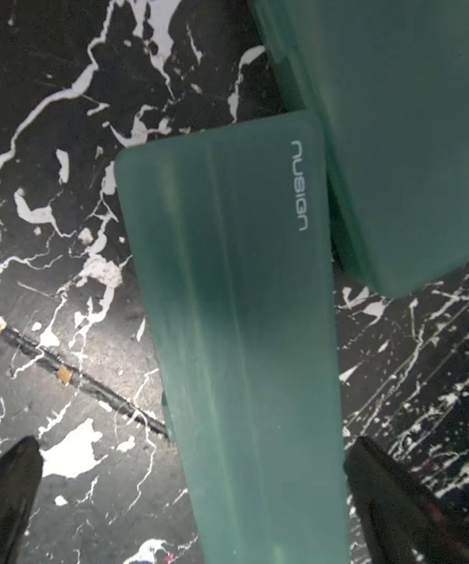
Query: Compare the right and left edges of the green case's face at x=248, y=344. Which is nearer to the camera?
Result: the left edge
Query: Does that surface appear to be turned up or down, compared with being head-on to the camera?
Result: down
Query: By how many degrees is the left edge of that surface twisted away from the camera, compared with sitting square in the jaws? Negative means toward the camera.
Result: -5
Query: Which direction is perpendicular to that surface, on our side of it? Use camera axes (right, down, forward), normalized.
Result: (0.19, 0.28, -0.94)
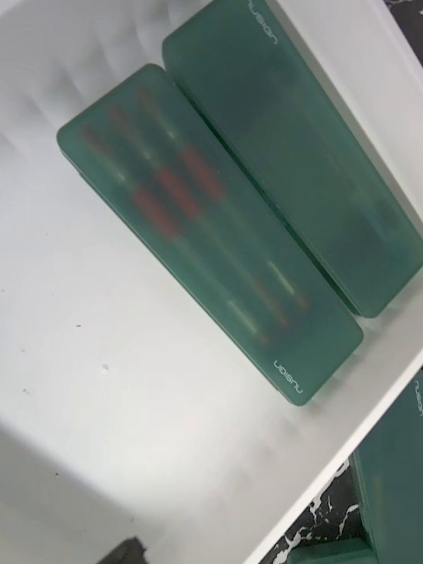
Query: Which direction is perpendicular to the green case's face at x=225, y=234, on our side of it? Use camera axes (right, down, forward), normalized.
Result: (0.07, -0.01, -1.00)
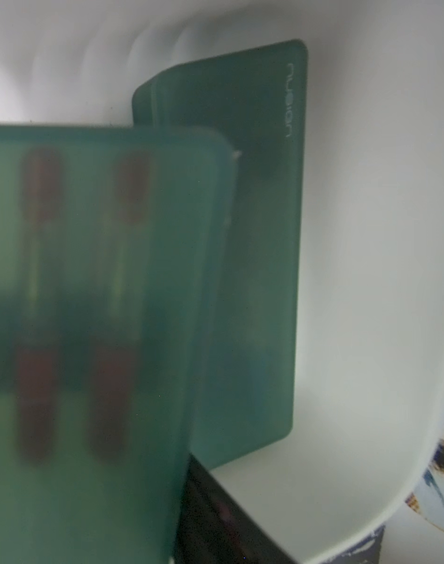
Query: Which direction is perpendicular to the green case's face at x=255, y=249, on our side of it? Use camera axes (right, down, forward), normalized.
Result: (0.63, 0.30, -0.72)
